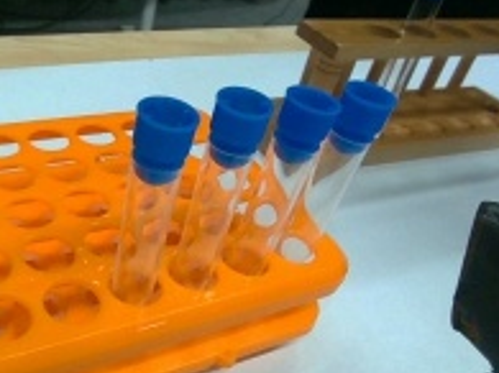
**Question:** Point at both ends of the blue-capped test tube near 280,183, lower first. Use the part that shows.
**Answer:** 242,273 and 319,89

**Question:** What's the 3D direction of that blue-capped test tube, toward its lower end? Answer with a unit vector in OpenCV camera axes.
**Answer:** (-0.26, 0.72, 0.65)

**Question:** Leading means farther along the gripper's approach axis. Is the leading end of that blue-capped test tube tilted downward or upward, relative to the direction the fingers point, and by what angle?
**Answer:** 62 degrees downward

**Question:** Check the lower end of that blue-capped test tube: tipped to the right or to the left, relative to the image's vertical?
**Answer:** to the left

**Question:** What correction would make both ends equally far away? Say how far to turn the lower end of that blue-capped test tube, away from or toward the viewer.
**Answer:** turn it 40 degrees toward the viewer

